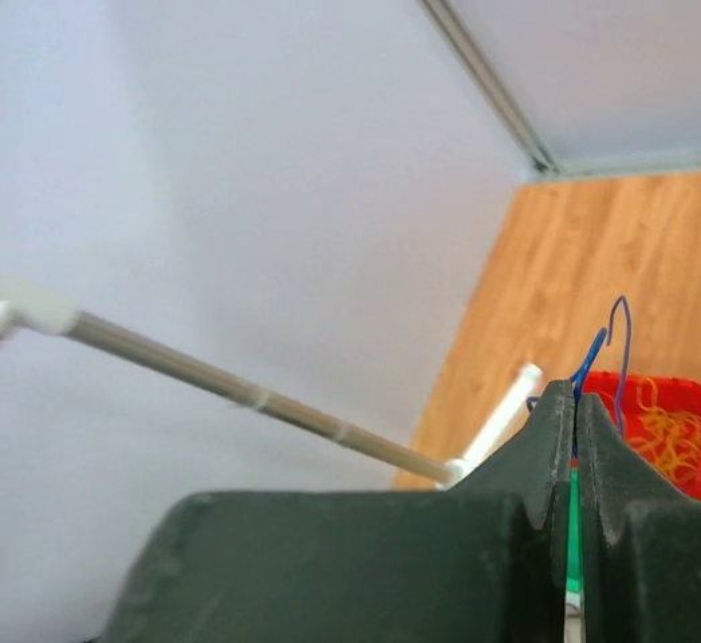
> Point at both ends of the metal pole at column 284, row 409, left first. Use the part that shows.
column 72, row 322 and column 453, row 478
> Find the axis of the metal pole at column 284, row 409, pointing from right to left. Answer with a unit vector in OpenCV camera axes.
(-0.62, -0.44, -0.65)
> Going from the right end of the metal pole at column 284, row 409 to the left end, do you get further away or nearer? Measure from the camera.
Nearer
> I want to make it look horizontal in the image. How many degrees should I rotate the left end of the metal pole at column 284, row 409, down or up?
Turn it 22 degrees down
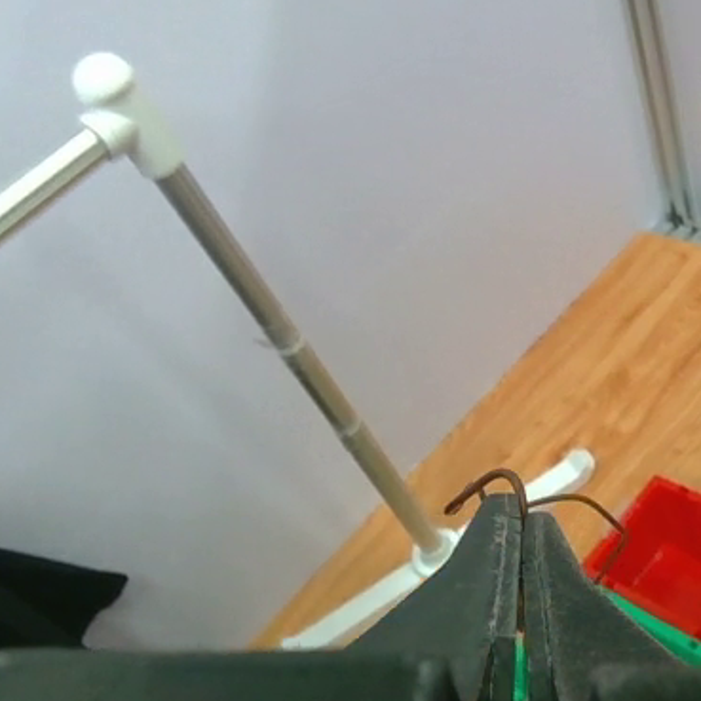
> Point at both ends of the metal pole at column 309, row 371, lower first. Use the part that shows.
column 437, row 550 and column 168, row 173
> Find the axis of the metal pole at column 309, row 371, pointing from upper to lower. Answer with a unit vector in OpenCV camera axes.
(0.38, 0.63, 0.68)
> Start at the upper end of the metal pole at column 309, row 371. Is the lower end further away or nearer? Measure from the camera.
Further away
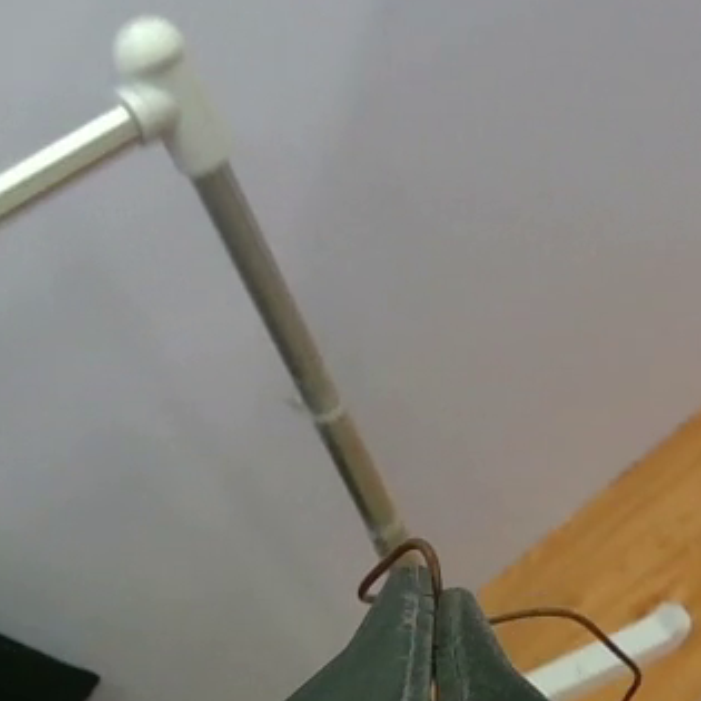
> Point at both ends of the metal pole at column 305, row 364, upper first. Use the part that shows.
column 209, row 170 and column 395, row 547
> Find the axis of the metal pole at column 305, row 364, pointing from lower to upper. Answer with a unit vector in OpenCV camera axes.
(-0.34, -0.76, -0.56)
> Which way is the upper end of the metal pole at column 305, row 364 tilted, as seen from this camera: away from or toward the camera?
Toward the camera
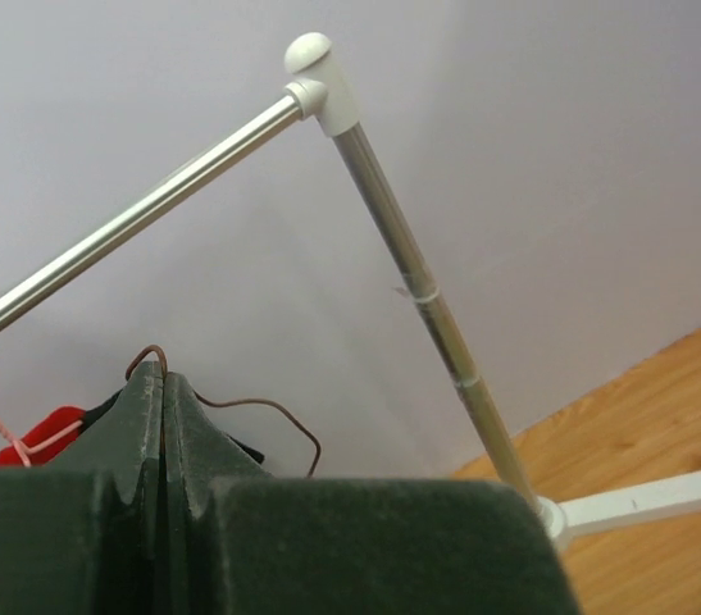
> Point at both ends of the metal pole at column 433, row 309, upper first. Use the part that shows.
column 344, row 130 and column 531, row 512
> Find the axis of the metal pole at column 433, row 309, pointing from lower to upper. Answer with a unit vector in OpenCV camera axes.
(-0.40, -0.71, -0.59)
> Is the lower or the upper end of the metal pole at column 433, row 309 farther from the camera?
The lower end
